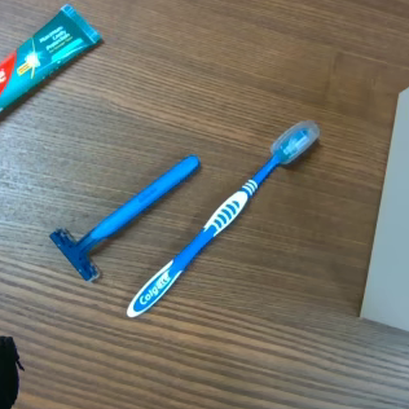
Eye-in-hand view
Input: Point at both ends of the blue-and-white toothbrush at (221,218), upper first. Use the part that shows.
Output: (312,120) and (129,317)
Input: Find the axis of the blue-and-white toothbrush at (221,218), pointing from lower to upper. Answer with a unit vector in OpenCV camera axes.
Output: (0.68, -0.71, 0.17)
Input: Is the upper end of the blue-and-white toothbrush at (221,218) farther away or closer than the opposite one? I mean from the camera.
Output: farther away
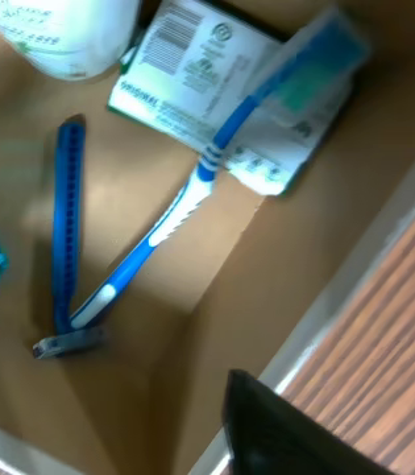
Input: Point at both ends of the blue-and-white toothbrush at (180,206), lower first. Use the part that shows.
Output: (48,368) and (338,9)
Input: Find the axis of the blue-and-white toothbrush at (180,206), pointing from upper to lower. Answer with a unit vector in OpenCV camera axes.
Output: (-0.61, 0.71, 0.34)
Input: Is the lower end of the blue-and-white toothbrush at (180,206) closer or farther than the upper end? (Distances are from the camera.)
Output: farther
